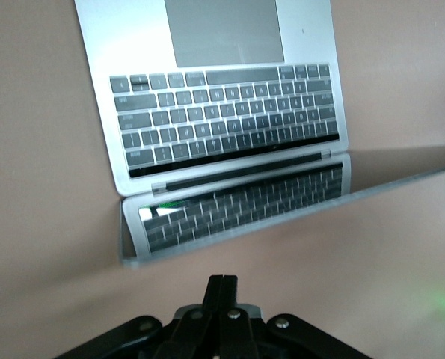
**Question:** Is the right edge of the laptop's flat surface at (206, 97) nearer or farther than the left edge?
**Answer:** farther

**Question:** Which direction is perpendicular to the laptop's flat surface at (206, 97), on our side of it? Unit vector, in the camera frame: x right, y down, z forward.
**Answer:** (0.32, 0.04, -0.95)

